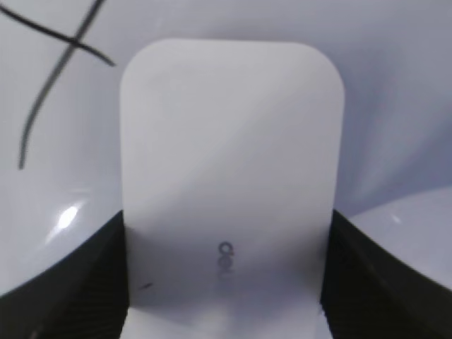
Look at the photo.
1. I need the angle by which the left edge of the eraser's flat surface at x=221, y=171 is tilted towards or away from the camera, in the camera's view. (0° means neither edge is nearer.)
0°
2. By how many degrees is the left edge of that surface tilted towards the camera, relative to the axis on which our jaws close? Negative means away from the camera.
-1
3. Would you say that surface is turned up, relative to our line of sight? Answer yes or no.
No
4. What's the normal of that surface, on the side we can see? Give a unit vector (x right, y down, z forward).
x=0.01, y=0.23, z=-0.97
